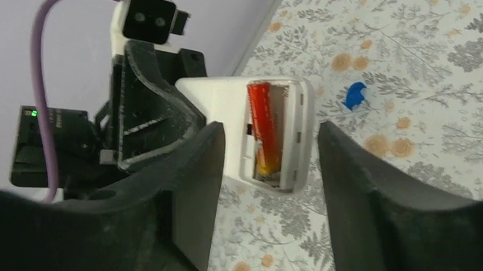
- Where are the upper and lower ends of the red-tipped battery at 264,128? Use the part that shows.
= 257,82 and 271,174
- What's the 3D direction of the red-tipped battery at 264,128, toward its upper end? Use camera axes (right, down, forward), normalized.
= [-0.16, -0.99, 0.01]
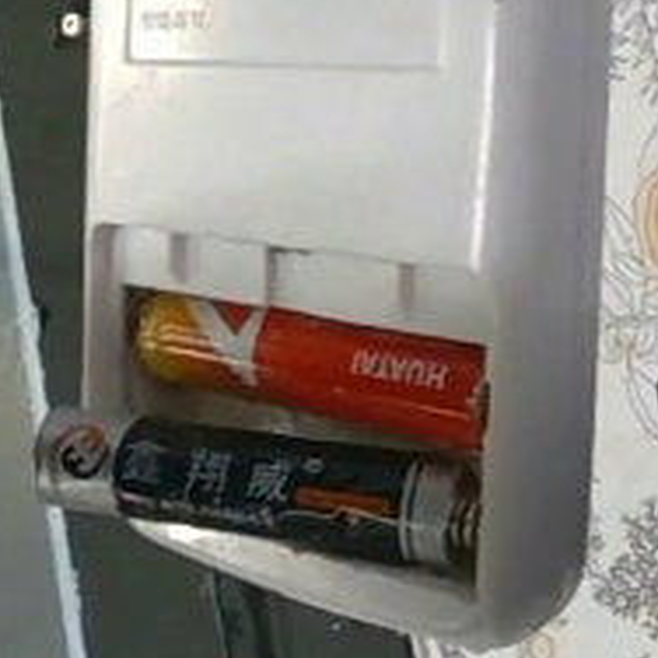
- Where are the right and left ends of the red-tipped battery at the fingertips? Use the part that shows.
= 488,403 and 133,330
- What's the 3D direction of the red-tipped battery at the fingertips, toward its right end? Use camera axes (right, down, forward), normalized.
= [0.80, 0.15, -0.58]
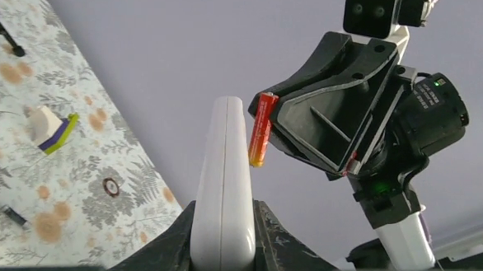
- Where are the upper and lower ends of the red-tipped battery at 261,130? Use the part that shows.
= 268,92 and 255,166
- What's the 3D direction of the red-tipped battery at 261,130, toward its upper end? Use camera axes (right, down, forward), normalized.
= [0.15, -0.96, -0.22]
